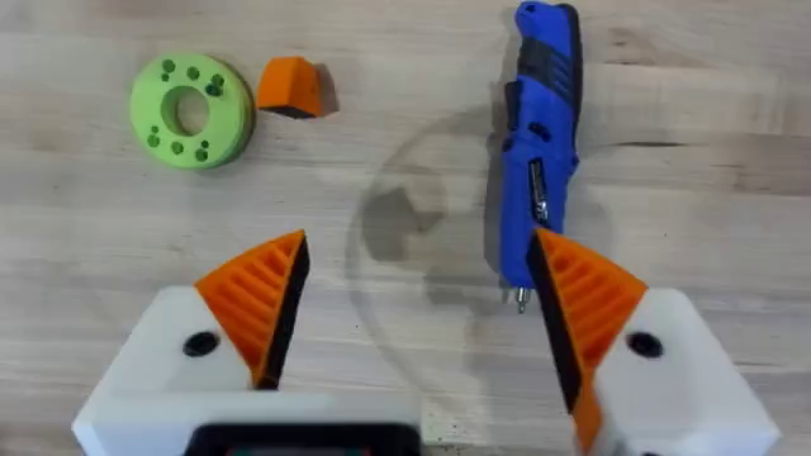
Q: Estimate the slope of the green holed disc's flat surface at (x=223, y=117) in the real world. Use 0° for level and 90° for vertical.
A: 0°
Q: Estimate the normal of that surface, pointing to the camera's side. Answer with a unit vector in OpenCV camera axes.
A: [-0.06, 0.16, -0.99]
